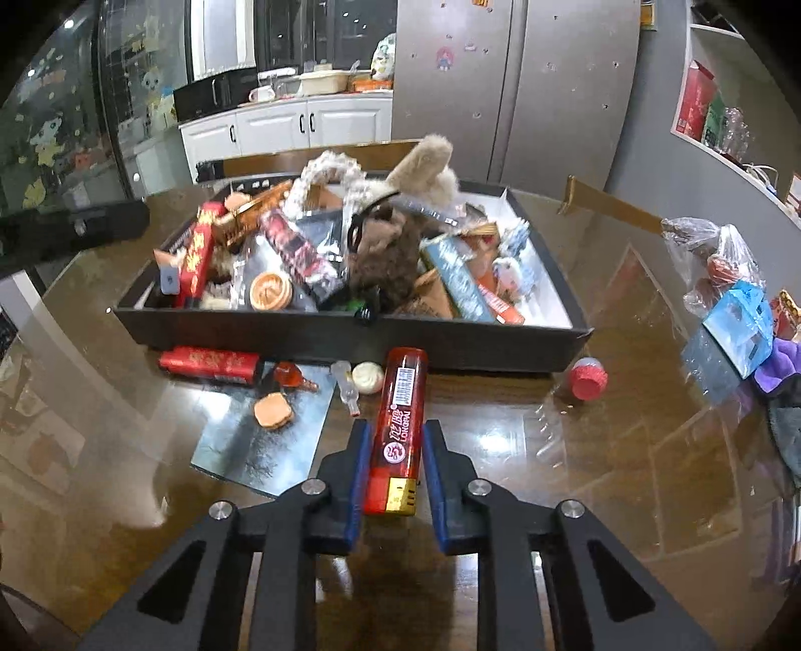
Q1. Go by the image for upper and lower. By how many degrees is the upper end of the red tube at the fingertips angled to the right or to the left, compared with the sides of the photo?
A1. 7° to the right.

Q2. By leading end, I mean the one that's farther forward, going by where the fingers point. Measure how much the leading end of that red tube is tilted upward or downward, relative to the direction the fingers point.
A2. 27° upward.

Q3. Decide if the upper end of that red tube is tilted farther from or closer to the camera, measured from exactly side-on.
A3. Farther from the camera.

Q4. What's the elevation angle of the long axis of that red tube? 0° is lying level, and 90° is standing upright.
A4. 9°.

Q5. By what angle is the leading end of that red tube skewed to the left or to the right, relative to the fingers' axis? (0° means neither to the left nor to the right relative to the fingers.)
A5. 7° to the right.

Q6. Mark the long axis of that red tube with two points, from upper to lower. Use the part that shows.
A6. (408, 347) and (387, 516)

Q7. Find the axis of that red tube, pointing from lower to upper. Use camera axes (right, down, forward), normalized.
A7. x=0.10, y=-0.61, z=0.78

